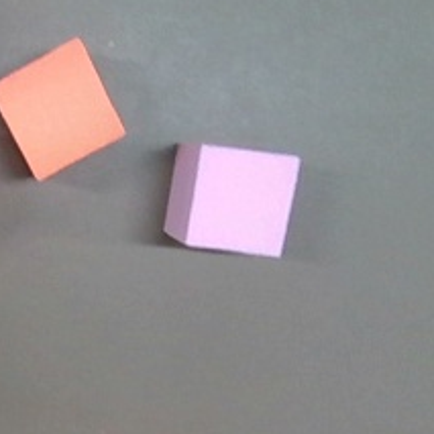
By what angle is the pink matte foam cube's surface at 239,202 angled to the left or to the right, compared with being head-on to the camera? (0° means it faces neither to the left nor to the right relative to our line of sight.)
Right by 13 degrees.
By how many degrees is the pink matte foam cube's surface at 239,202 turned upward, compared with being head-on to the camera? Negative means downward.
-4
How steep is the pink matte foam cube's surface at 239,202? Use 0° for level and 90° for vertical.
3 degrees.
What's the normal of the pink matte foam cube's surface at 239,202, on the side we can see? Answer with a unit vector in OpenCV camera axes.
[0.21, 0.08, -0.98]
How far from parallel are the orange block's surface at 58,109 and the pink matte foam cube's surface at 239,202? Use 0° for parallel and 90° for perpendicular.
3 degrees.
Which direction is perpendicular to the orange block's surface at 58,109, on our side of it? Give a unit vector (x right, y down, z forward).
[0.25, 0.10, -0.96]
